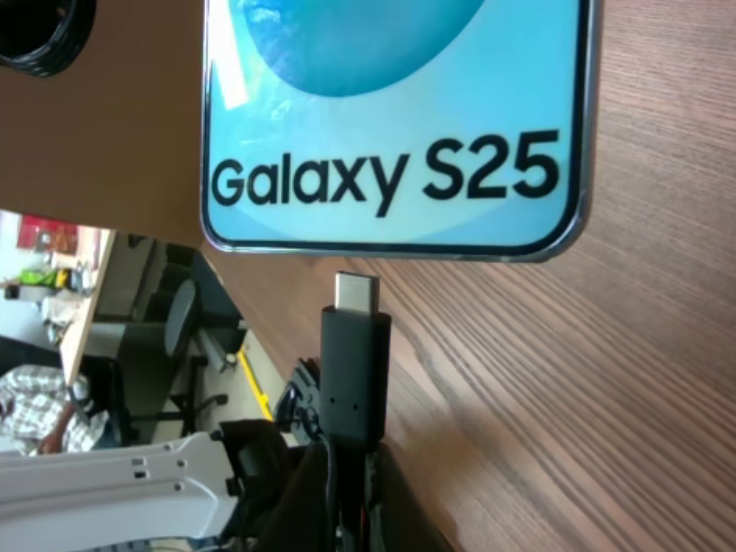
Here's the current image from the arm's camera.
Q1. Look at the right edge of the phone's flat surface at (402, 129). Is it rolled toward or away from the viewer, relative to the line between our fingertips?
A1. Toward

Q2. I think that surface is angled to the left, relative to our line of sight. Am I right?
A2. Yes

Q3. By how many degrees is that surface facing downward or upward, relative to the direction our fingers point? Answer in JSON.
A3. {"direction": "up", "degrees": 25}

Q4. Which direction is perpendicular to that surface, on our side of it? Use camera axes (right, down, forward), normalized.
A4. (-0.48, -0.02, -0.88)

